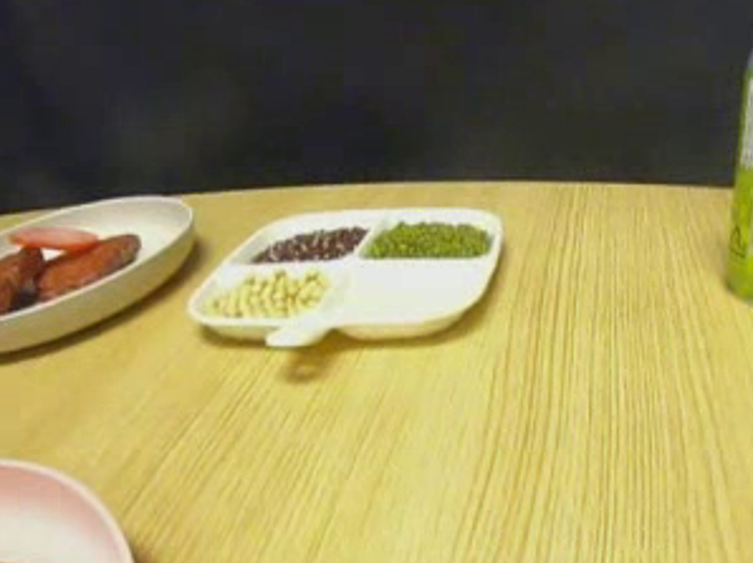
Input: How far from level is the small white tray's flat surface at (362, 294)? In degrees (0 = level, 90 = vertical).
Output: 1 degree.
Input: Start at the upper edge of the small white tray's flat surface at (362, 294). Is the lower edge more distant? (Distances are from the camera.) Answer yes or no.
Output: No.
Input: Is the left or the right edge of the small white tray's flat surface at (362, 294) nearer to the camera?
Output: The right edge.
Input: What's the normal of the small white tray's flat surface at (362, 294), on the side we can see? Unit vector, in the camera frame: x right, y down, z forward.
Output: x=-0.13, y=-0.91, z=-0.39
